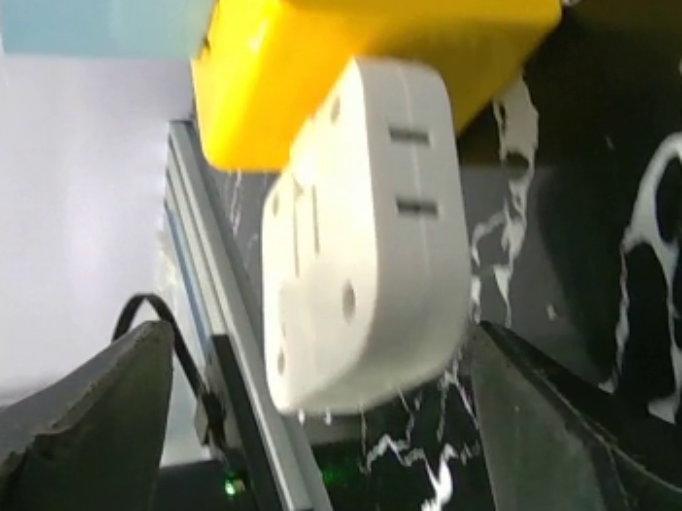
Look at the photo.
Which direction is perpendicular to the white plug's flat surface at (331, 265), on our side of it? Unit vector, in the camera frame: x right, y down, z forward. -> [-0.93, -0.06, -0.37]
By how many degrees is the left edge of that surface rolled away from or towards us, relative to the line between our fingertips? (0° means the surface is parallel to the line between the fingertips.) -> away by 69°
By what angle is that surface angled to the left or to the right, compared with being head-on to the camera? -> left by 69°
